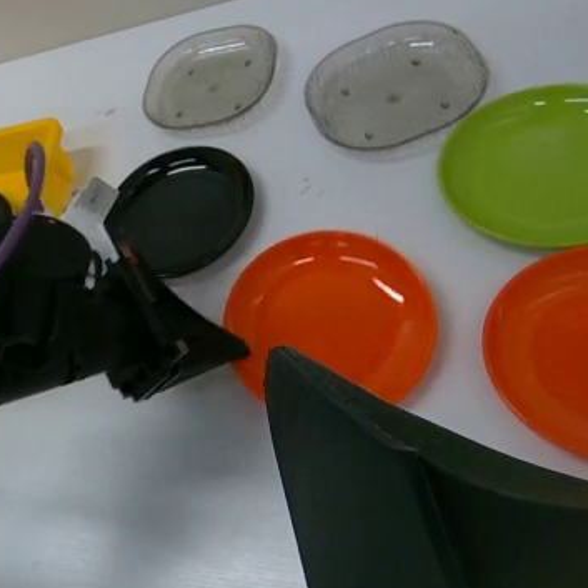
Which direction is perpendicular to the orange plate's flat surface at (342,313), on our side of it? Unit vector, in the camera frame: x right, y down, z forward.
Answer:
[-0.22, -0.49, -0.85]
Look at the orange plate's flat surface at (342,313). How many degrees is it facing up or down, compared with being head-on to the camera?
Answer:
up by 28 degrees
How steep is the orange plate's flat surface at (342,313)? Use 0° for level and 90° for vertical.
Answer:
1 degree
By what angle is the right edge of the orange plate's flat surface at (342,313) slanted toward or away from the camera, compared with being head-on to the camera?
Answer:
toward the camera by 10 degrees
